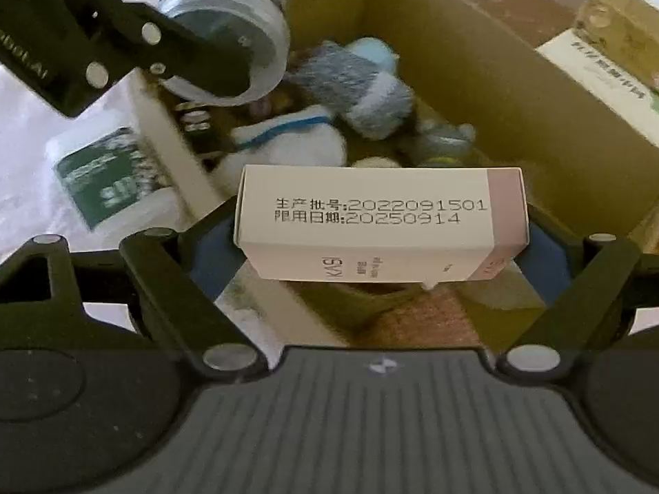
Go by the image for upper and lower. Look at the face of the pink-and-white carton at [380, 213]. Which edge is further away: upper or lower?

upper

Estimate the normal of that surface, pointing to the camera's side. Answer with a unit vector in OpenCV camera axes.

(-0.04, -0.37, -0.93)

